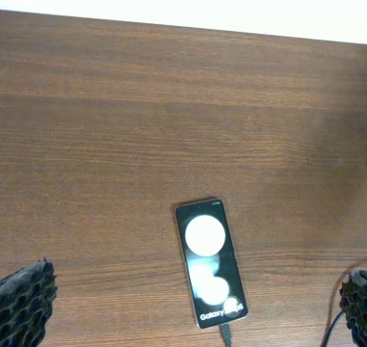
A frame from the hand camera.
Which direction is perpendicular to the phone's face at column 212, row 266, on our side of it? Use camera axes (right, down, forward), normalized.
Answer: (0.11, -0.27, -0.96)
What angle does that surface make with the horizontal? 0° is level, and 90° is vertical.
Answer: 1°
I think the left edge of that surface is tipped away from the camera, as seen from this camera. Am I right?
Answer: Nope
